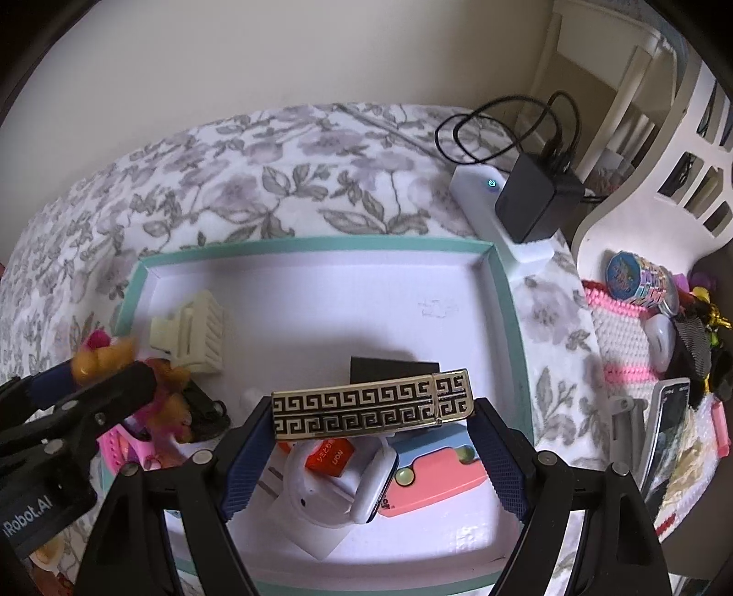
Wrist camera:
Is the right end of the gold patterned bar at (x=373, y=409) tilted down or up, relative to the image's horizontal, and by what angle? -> 7 degrees up
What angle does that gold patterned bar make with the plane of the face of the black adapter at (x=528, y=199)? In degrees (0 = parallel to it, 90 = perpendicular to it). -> 78 degrees
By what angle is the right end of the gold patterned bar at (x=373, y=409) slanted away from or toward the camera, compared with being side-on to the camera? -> 2 degrees away
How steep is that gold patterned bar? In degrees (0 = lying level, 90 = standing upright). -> 1 degree
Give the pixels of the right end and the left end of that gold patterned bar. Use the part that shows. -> (x=472, y=393) and (x=273, y=417)
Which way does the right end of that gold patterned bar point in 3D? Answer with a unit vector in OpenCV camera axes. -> x=0.99, y=-0.11, z=0.05
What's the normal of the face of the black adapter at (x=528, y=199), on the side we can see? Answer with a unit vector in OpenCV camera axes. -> x=-0.95, y=0.29, z=-0.15
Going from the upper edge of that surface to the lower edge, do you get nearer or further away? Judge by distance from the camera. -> further away
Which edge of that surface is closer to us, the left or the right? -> right
